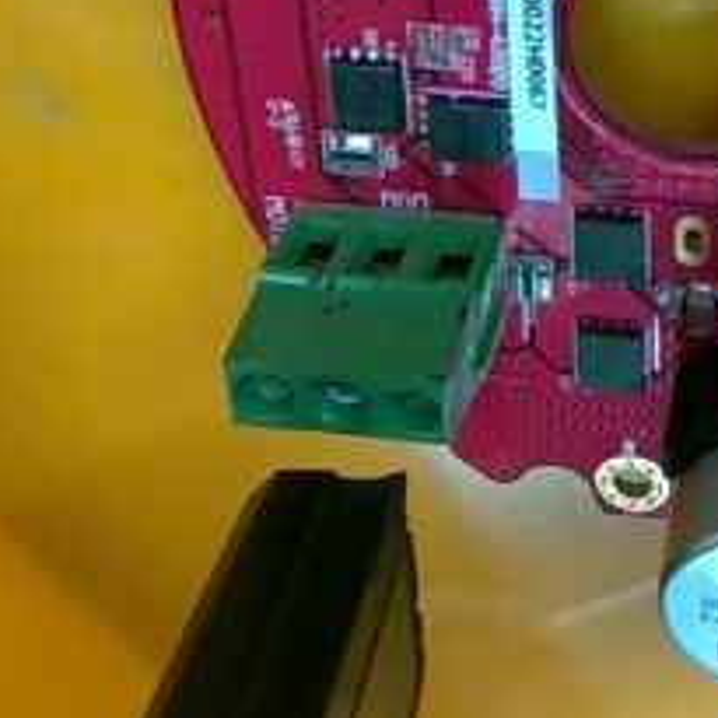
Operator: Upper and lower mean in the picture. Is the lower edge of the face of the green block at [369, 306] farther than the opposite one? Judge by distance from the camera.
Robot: no
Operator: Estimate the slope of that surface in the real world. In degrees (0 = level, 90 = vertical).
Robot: 83°
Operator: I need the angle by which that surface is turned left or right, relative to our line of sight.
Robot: left by 9°
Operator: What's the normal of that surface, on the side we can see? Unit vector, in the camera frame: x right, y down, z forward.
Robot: x=-0.13, y=-0.62, z=-0.77
